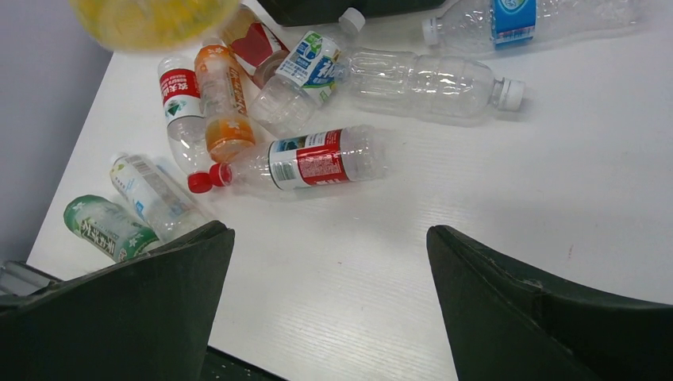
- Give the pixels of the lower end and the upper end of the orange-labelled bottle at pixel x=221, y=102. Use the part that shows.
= x=233, y=161 and x=209, y=37
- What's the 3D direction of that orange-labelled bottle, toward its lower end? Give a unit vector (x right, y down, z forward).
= [0.28, 0.89, -0.35]
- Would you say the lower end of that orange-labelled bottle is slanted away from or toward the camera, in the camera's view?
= Toward the camera
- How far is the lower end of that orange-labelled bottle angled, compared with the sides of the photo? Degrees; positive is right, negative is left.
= 11
